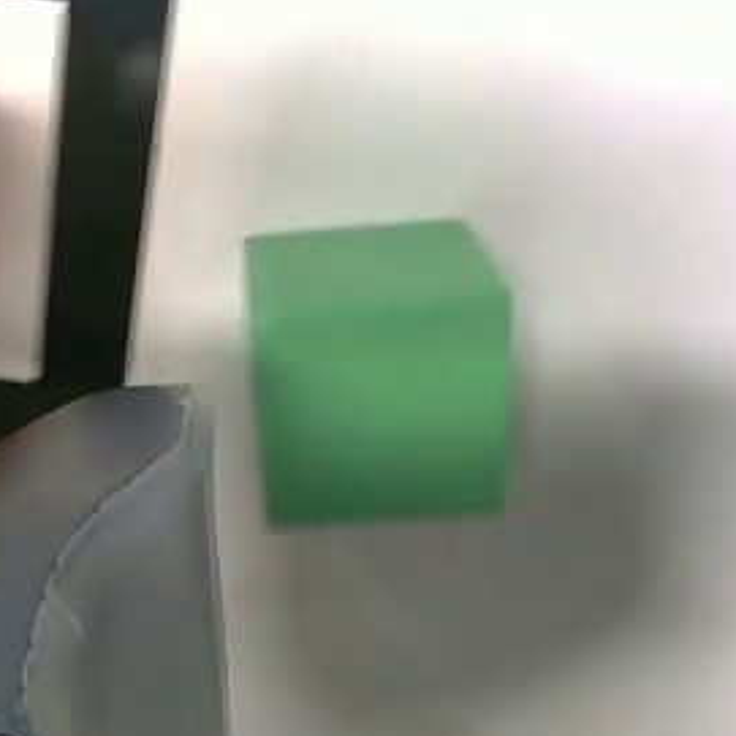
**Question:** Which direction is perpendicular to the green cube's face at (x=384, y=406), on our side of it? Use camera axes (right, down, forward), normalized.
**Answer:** (0.09, 0.36, -0.93)

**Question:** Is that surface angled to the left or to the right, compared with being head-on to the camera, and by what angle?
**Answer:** 6 degrees right.

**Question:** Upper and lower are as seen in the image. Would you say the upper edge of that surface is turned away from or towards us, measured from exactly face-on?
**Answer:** Towards.

